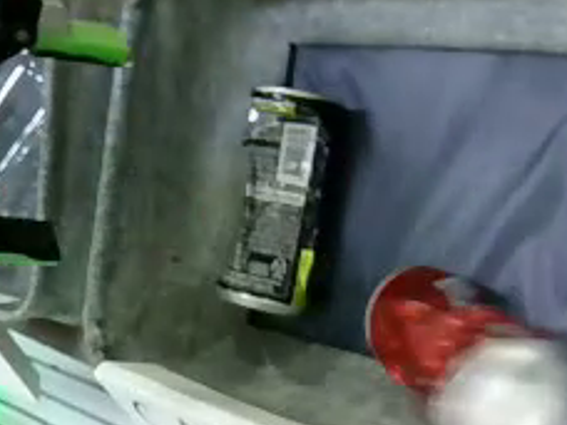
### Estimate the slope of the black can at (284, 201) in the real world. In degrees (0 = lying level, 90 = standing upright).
3 degrees

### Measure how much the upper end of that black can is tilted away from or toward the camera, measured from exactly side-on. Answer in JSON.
{"direction": "away", "degrees": 4}

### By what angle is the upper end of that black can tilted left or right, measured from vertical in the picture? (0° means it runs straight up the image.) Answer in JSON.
{"direction": "right", "degrees": 8}

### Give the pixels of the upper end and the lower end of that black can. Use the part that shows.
(297, 89) and (267, 313)

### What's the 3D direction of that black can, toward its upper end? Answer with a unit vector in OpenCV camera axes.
[0.14, -0.99, 0.06]

